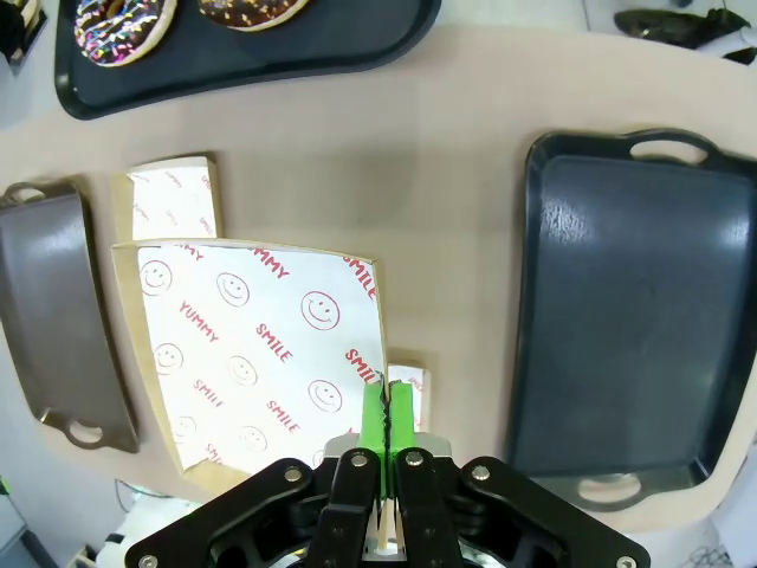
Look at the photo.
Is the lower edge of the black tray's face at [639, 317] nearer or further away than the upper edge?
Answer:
Further away
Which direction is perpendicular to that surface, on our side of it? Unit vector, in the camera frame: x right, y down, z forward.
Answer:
x=-0.17, y=0.28, z=-0.95
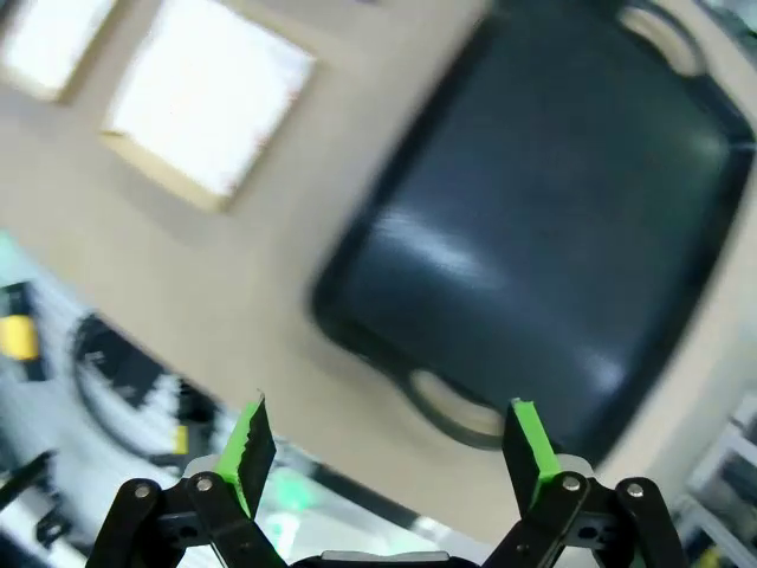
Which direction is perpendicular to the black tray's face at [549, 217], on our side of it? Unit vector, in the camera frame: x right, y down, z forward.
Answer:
x=0.00, y=0.12, z=-0.99
